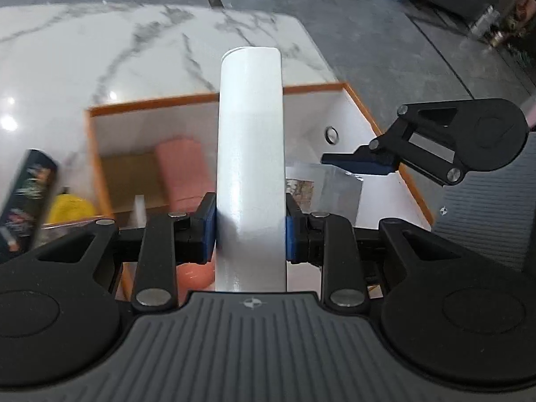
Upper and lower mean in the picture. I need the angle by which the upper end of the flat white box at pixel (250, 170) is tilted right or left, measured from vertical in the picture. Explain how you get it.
Ends: upper (249, 47); lower (251, 292)
Result: Left by 1°.

